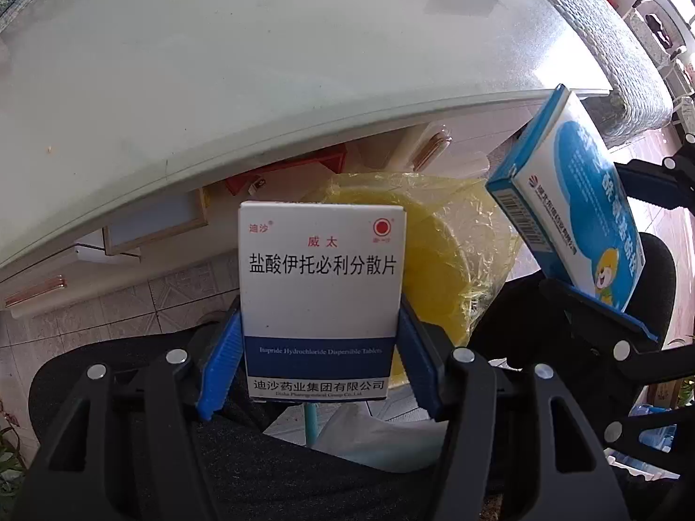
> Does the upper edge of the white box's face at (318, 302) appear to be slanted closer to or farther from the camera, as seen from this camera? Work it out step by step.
Normal (right, down, forward): x=0.13, y=0.21, z=-0.97
Result: closer to the camera
